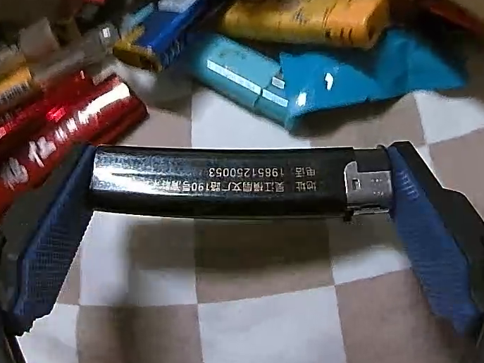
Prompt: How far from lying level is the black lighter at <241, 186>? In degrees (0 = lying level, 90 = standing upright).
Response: 7 deg

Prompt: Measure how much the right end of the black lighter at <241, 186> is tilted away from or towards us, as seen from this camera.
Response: towards by 1 deg

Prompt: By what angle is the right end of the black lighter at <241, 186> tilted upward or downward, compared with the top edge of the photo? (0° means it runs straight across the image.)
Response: 0 deg

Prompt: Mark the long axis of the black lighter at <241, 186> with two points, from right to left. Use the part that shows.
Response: <396, 179> and <87, 179>

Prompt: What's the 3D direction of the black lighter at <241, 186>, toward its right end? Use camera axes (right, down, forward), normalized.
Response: x=1.00, y=0.00, z=-0.02

